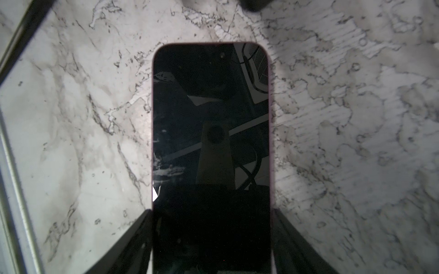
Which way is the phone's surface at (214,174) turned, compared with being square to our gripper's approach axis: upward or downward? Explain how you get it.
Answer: Normal (right, down, forward): [0.03, -0.04, -1.00]
Fingers: [-0.05, -0.48, 0.88]
Result: up
